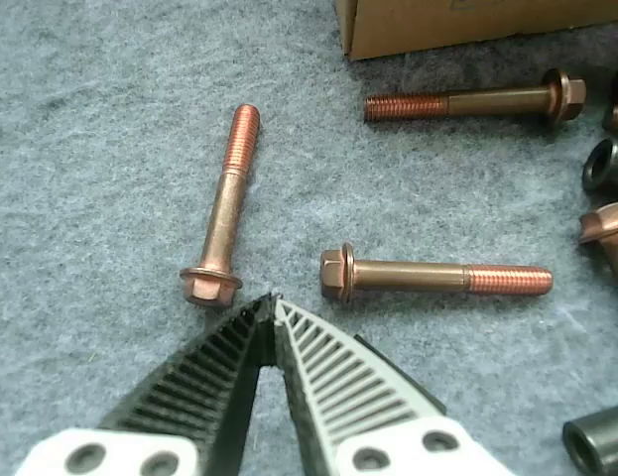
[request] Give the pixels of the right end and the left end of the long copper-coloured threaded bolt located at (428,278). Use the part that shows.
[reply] (552,282) and (320,274)
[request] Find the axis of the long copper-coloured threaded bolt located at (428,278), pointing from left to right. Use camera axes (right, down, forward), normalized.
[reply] [1.00, 0.04, 0.08]
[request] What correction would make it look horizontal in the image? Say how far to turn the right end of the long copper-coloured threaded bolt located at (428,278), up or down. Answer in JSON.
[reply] {"turn": "up", "degrees": 2}
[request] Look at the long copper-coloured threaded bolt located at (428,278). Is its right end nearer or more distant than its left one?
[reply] More distant.
